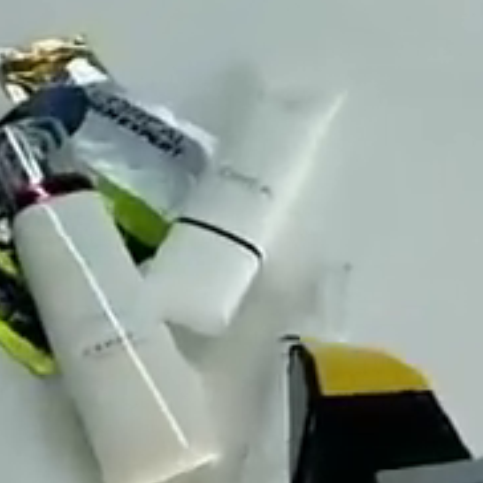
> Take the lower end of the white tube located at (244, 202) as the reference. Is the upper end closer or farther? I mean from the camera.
farther
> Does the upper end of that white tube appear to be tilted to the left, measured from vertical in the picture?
no
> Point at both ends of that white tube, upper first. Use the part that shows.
(308, 76) and (172, 323)
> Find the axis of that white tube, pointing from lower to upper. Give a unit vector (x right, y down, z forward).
x=0.34, y=-0.65, z=0.68
